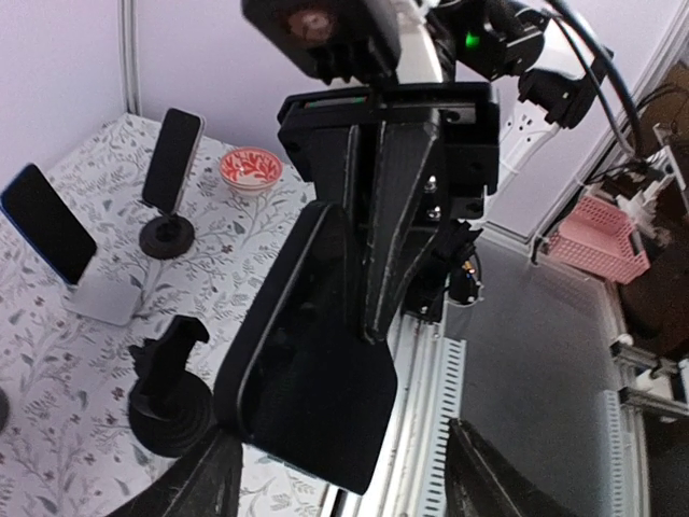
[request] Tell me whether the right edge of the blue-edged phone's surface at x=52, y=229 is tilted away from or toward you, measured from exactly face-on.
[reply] away from me
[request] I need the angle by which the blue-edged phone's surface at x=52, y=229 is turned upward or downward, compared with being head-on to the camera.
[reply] 10° upward
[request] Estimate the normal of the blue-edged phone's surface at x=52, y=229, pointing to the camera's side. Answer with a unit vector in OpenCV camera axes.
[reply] [0.98, -0.10, -0.19]
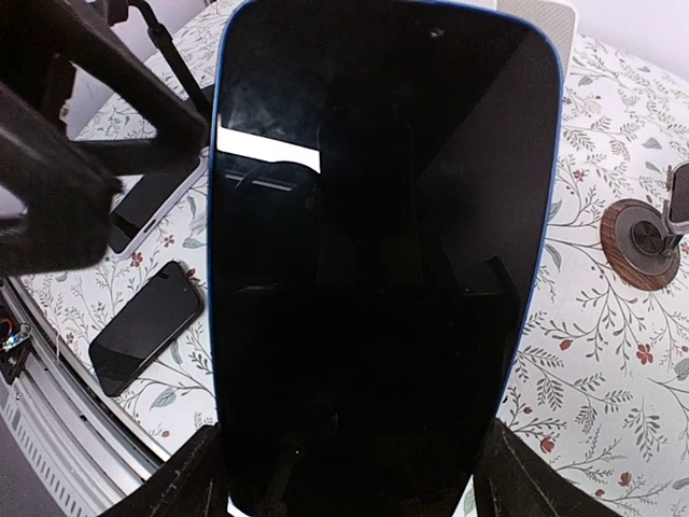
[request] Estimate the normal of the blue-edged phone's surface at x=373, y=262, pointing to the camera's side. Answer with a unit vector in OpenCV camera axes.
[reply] [-0.06, 0.26, -0.96]
